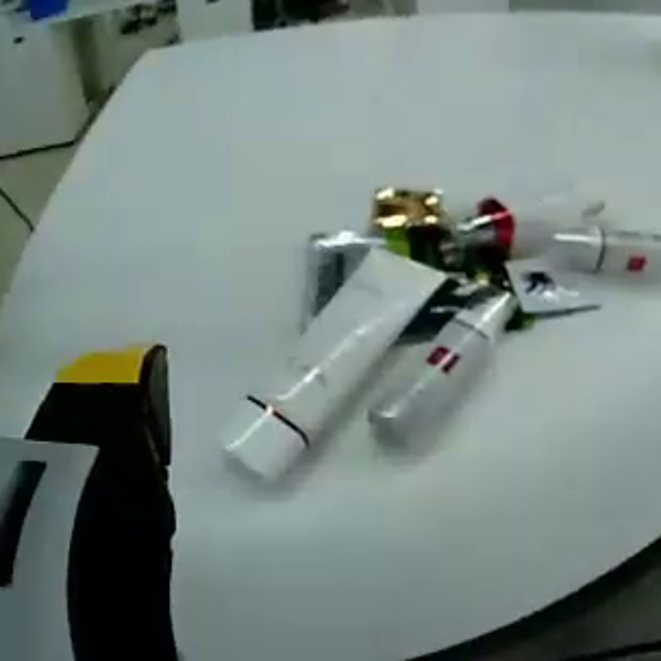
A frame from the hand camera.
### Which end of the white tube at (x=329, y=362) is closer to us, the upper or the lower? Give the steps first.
Ends: lower (x=242, y=466); upper (x=415, y=253)
Axis, upper to lower (right, down, forward): [-0.55, 0.66, -0.51]
Result: Lower

